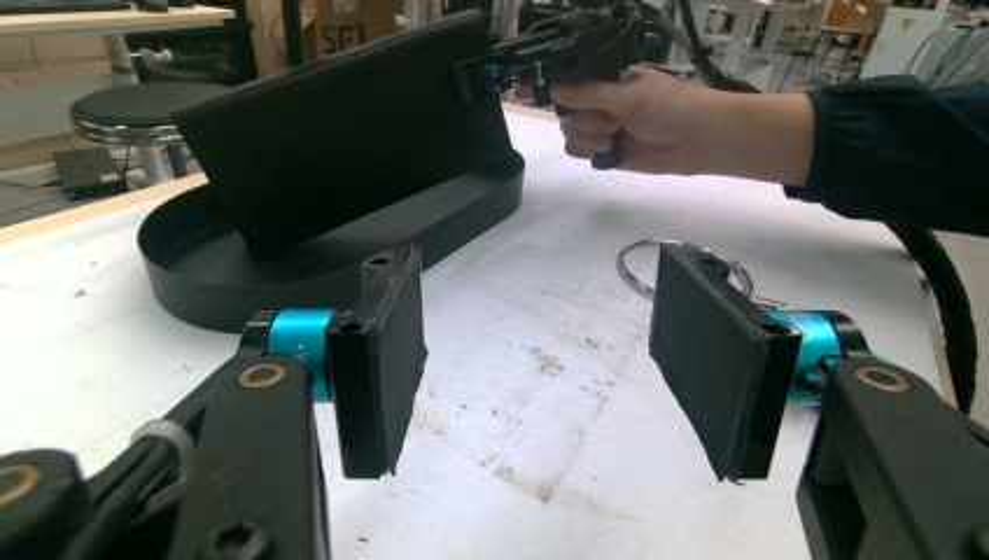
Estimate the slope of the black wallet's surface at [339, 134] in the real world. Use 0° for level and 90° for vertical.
86°
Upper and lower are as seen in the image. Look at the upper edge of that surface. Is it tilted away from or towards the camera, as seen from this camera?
Towards the camera
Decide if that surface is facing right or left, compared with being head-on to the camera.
Right
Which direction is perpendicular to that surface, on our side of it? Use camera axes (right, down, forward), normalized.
(0.44, 0.43, -0.79)
